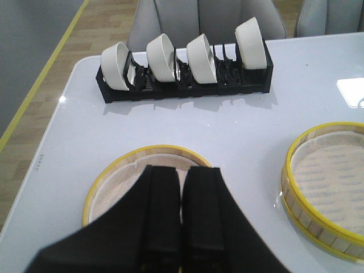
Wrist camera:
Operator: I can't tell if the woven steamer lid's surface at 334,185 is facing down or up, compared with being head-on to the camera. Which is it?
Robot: up
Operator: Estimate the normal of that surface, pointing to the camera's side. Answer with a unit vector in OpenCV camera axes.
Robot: x=-0.11, y=-0.67, z=-0.74
